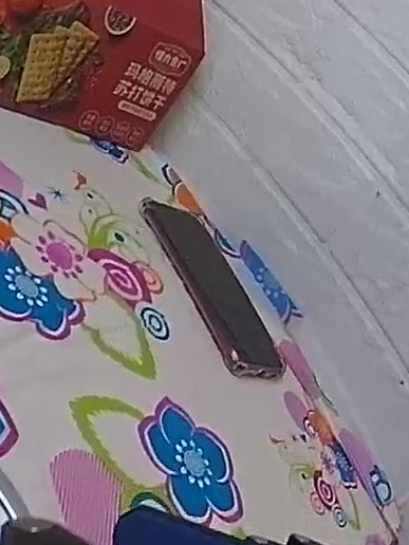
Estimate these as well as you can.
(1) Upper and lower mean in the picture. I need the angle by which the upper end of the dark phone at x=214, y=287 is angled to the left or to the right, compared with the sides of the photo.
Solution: left by 29 degrees
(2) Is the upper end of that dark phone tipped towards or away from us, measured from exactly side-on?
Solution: away
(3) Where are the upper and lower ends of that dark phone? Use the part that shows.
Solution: x=156, y=191 and x=266, y=386
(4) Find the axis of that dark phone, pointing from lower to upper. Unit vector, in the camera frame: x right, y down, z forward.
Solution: x=-0.48, y=-0.73, z=0.49
